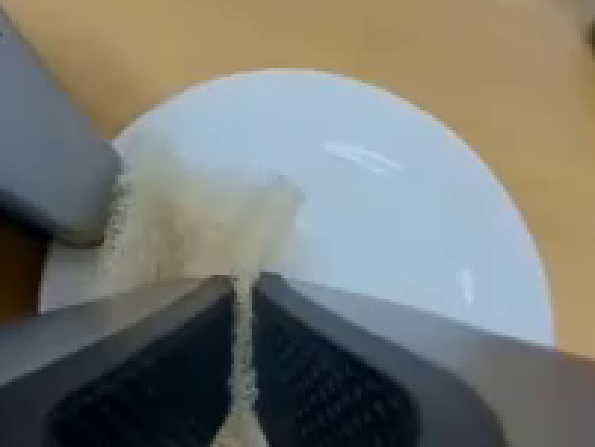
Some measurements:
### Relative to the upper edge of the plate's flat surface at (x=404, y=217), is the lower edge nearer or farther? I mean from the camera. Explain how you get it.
Normal (right, down, forward): (0.21, -0.28, -0.94)
Result: Nearer

